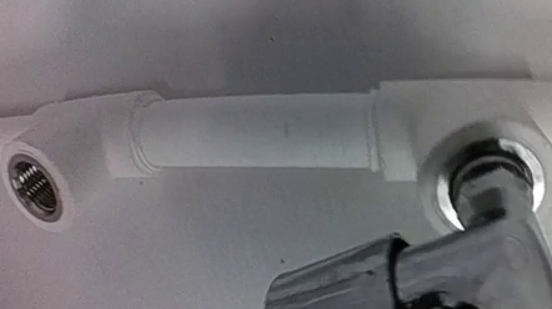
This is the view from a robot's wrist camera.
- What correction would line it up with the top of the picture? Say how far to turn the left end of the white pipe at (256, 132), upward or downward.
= Turn it up by 1 degree
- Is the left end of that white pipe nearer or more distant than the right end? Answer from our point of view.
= More distant
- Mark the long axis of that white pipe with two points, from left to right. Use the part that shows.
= (136, 134) and (376, 132)
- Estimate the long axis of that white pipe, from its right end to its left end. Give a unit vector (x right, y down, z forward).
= x=-0.95, y=-0.01, z=0.31
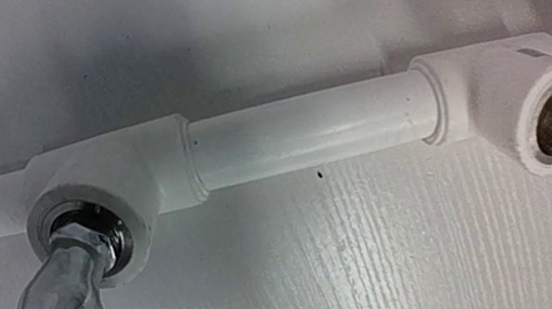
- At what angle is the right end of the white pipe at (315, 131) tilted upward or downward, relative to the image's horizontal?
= Up by 14 degrees
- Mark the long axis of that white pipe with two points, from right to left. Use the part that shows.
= (436, 101) and (194, 161)
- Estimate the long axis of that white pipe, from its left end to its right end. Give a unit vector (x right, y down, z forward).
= x=0.97, y=-0.24, z=0.03
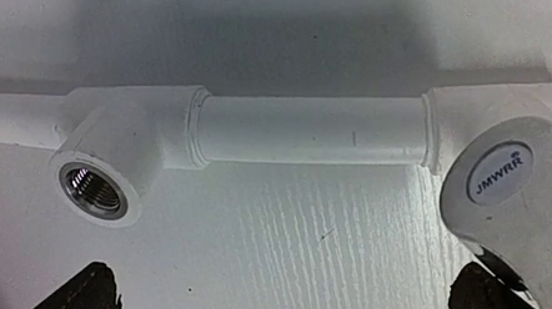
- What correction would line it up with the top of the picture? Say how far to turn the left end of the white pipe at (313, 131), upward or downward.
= Turn it down by 1 degree
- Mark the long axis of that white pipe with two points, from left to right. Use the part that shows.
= (197, 127) and (428, 133)
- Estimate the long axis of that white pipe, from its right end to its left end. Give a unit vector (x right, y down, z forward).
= x=-0.98, y=-0.04, z=0.18
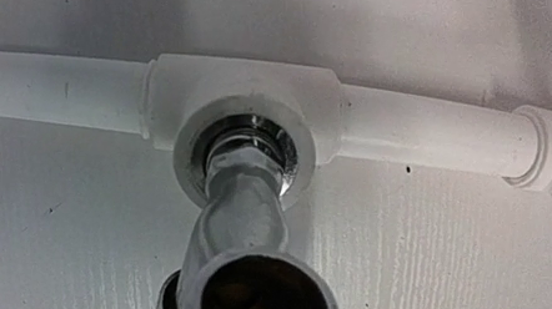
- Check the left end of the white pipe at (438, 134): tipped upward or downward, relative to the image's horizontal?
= Up
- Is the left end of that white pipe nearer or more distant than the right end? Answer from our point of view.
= Nearer
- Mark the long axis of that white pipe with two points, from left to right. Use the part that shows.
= (338, 117) and (537, 154)
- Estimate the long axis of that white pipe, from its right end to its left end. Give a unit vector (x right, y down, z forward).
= x=-0.98, y=-0.14, z=-0.13
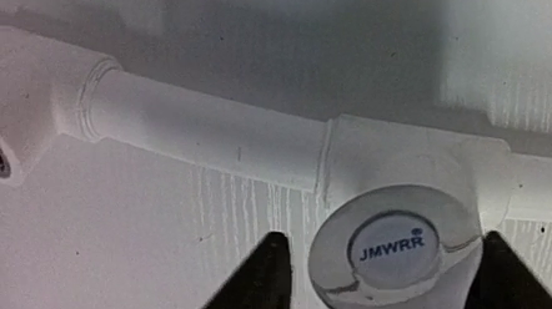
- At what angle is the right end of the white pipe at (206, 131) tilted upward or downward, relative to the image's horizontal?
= Down by 17 degrees
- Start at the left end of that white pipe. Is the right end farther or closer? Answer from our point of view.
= Closer
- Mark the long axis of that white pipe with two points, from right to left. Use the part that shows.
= (320, 162) and (93, 93)
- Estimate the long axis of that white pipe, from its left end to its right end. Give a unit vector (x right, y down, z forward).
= x=0.96, y=0.24, z=-0.12
